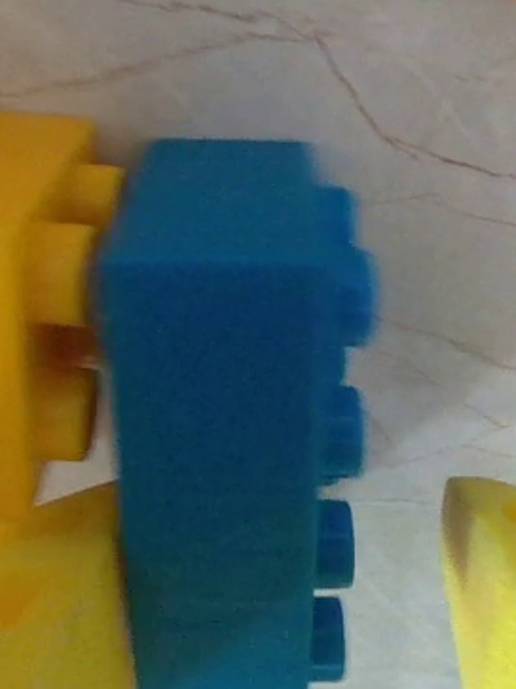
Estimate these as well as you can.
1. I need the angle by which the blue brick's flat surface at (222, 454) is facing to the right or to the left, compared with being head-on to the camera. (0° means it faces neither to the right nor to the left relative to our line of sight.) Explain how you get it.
Normal (right, down, forward): (0.00, 0.56, -0.83)
Result: 3° left
